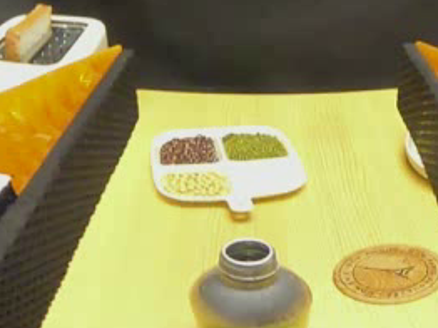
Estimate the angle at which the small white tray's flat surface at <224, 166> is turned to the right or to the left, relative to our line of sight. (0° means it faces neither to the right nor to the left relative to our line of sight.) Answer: To the left by 8°
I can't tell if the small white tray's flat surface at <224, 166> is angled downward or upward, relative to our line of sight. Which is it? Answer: Upward
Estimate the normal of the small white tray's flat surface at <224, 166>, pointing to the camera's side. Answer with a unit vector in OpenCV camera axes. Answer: (-0.09, -0.77, -0.63)
